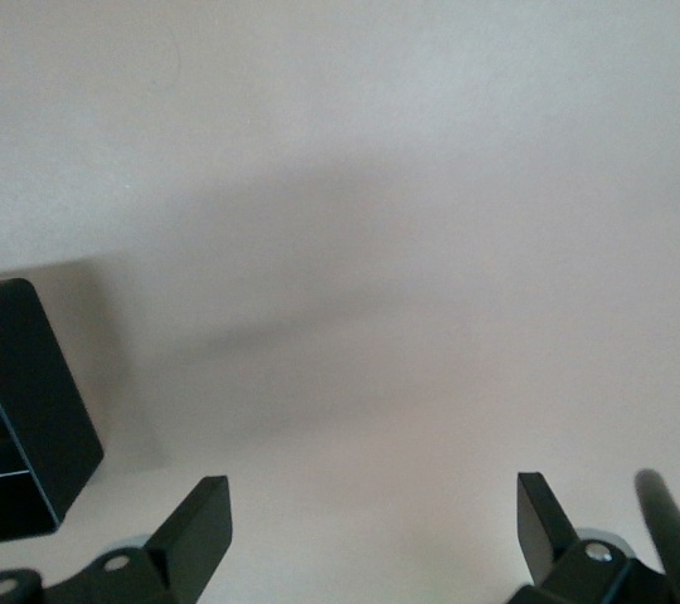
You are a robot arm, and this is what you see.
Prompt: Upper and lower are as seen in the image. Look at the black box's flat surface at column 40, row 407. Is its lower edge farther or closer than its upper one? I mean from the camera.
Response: closer

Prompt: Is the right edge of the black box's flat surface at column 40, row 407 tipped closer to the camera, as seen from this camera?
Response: no

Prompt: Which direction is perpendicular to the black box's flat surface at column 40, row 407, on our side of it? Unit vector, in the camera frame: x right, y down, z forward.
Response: [0.98, -0.18, -0.02]

